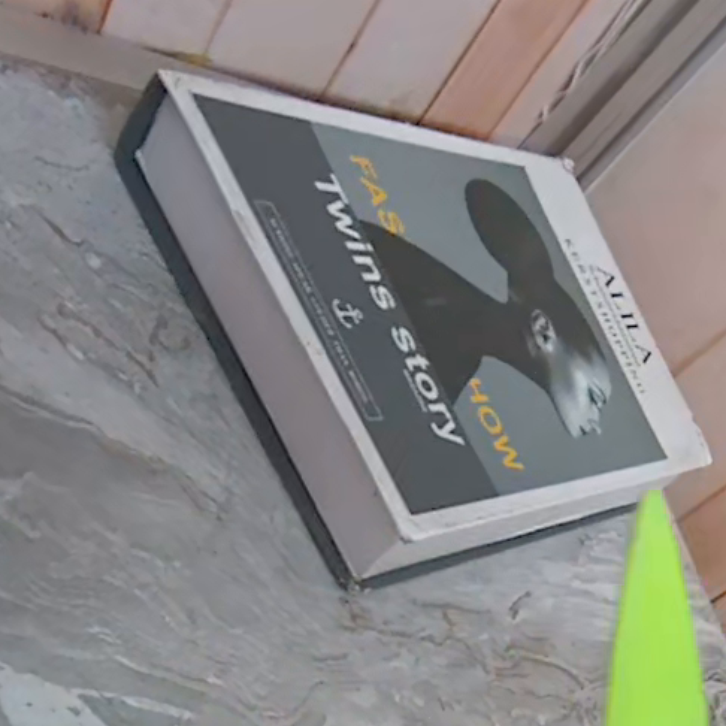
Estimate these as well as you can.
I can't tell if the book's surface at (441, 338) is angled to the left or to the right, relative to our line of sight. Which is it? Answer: Right.
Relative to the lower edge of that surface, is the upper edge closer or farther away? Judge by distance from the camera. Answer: Farther away.
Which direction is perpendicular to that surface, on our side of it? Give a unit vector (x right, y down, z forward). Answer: (0.57, -0.58, -0.58)
